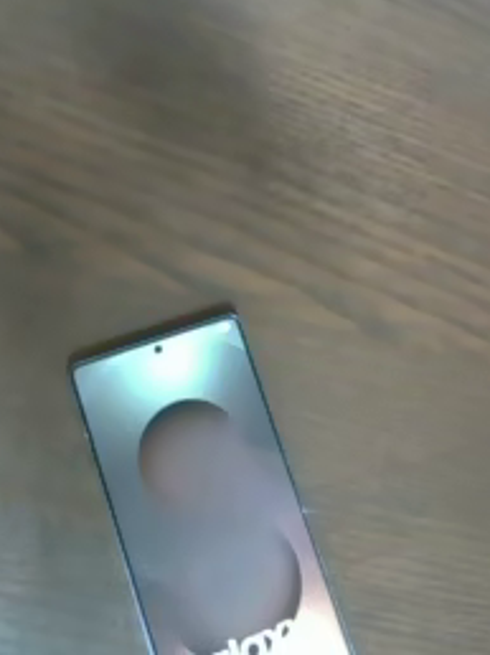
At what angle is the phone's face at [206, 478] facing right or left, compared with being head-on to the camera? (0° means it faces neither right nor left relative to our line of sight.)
14° right
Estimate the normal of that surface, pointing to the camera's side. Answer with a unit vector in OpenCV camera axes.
[0.29, -0.11, -0.95]
